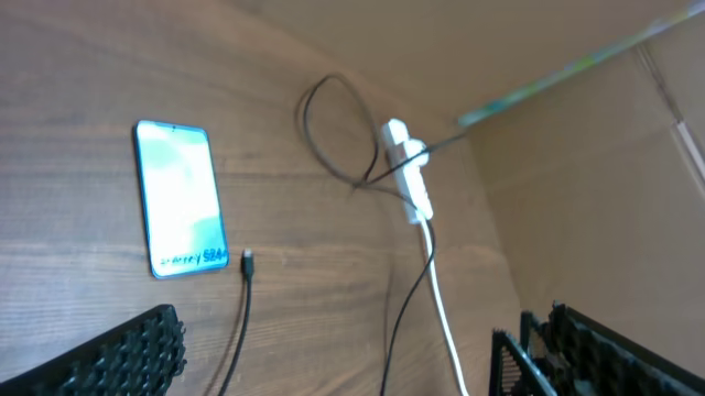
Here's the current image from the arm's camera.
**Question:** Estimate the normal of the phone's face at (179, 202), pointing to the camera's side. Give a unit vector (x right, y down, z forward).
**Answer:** [0.71, -0.33, -0.62]

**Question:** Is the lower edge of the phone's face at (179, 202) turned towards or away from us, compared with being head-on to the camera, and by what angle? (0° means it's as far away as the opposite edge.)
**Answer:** Towards us by 20°.

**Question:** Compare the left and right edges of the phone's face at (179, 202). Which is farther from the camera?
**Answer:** The right edge.

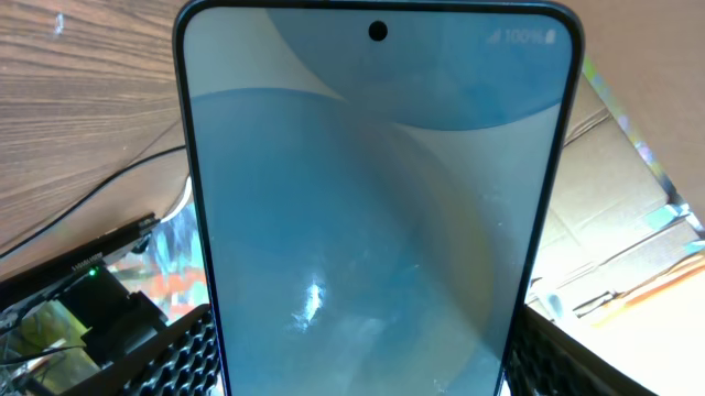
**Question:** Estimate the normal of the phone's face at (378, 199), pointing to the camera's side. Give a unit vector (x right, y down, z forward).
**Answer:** [-0.05, 0.34, -0.94]

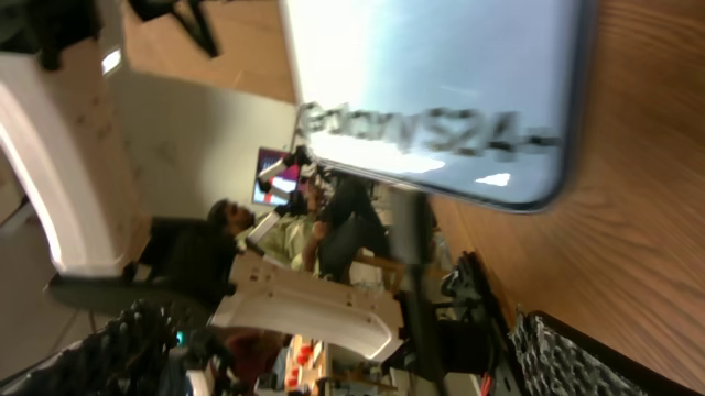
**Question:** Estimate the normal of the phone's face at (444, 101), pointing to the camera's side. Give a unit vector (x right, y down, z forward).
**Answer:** [-0.74, 0.29, -0.61]

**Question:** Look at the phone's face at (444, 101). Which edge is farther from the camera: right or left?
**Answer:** The left edge.

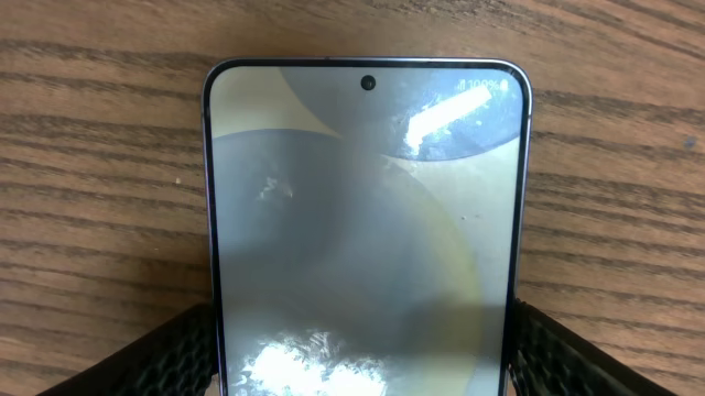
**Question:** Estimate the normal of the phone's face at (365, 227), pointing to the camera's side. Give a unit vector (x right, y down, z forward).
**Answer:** [0.01, 0.16, -0.99]

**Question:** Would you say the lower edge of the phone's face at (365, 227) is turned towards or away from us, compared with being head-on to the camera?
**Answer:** Away from us.

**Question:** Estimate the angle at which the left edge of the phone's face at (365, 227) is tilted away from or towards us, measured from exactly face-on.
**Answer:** Towards us by 2°.

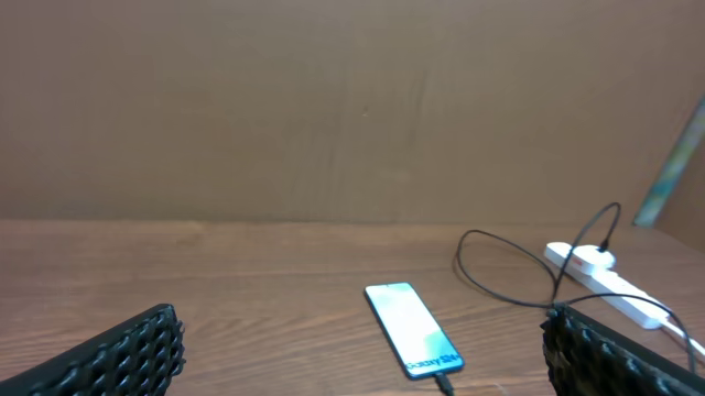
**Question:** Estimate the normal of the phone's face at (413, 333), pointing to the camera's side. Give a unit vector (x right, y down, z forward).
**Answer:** [0.13, -0.90, -0.43]

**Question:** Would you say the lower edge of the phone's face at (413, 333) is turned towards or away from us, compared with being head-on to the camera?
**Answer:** Towards us.

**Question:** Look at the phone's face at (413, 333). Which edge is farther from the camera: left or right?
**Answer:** The right edge.

